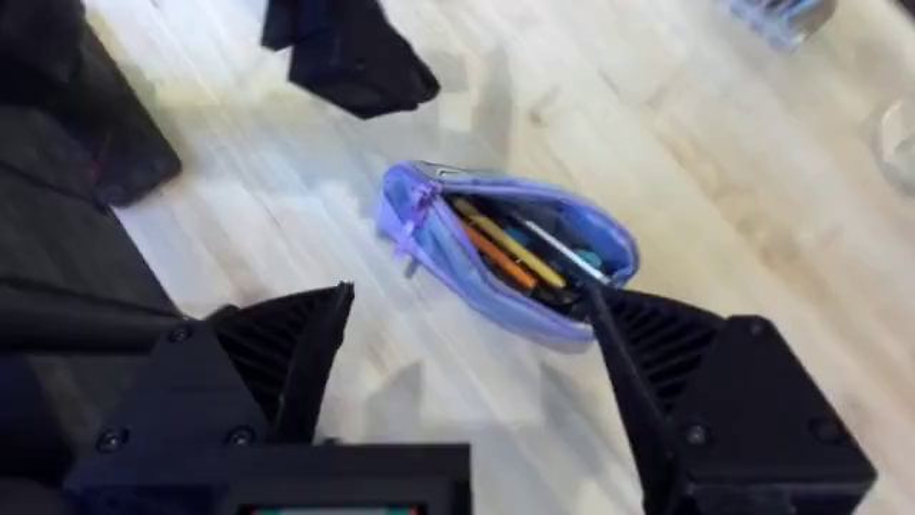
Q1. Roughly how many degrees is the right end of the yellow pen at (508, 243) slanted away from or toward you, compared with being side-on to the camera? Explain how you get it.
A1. Ends: right (564, 287); left (454, 200)
Axis, left to right (right, down, forward): [0.76, 0.62, -0.18]
Result: Toward me by 7°

